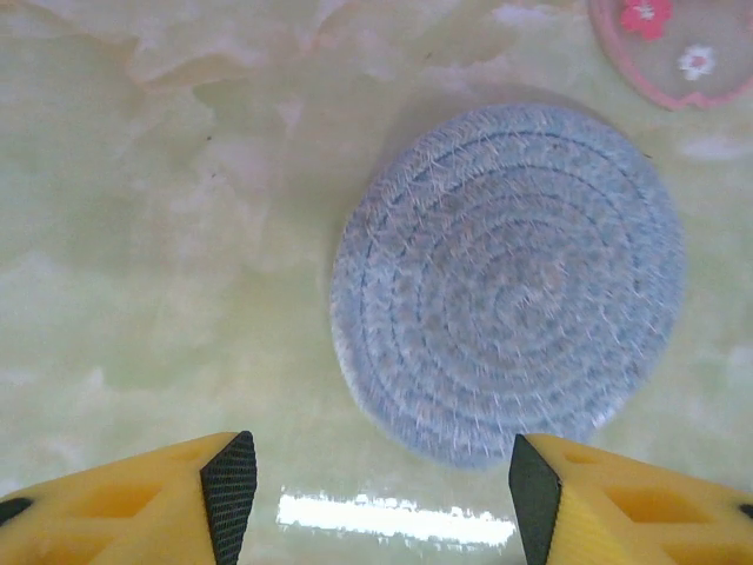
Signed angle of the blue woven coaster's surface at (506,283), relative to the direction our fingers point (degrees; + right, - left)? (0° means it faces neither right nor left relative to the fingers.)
8

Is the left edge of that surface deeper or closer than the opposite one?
Closer.

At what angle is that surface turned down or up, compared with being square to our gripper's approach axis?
20 deg up.

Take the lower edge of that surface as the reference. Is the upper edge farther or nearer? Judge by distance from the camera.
Nearer.

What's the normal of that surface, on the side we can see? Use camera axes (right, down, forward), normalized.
x=0.11, y=0.17, z=-0.98

